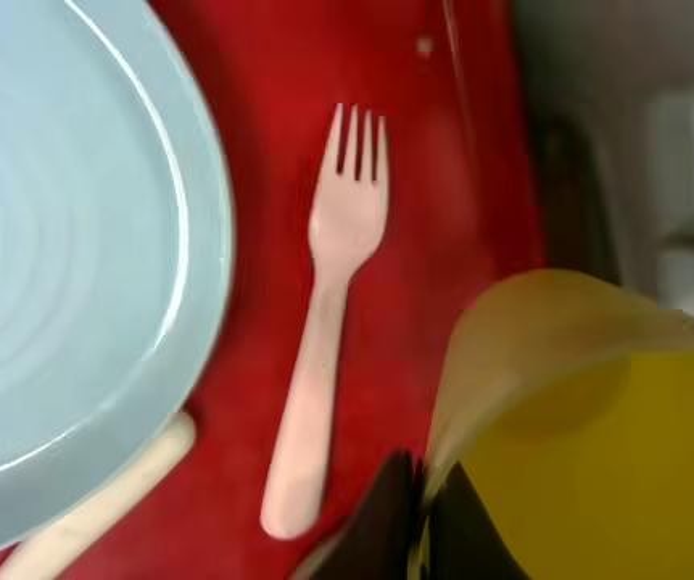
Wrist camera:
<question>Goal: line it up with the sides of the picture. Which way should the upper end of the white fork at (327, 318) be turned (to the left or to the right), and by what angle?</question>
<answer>Turn it 12 degrees to the left.</answer>
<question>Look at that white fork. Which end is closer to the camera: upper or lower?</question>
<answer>The upper end.</answer>
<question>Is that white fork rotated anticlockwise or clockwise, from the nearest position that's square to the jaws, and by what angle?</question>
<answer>13 degrees clockwise.</answer>
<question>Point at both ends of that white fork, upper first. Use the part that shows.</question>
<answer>(370, 111) and (282, 539)</answer>
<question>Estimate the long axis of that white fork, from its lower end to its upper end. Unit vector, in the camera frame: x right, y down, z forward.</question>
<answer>x=0.20, y=-0.95, z=-0.24</answer>
